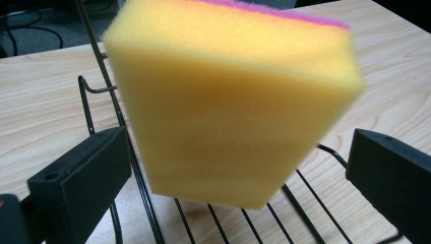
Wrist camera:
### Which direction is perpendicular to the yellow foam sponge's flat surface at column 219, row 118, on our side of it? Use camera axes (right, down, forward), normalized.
(-0.10, 0.76, -0.64)

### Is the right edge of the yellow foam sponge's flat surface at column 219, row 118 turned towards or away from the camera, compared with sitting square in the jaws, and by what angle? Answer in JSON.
{"direction": "towards", "degrees": 5}

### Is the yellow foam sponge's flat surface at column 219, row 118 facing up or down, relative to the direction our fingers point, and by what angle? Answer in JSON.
{"direction": "down", "degrees": 32}

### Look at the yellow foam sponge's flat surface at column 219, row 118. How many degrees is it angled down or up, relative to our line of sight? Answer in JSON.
{"direction": "down", "degrees": 49}

